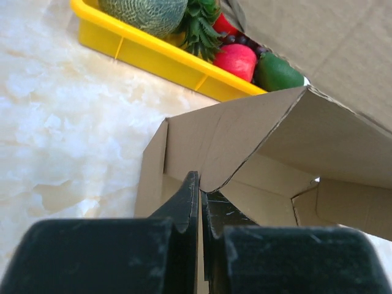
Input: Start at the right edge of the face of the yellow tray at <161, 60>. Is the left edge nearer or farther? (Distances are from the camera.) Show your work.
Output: Normal (right, down, forward): x=-0.11, y=0.93, z=-0.34
Result: Farther.
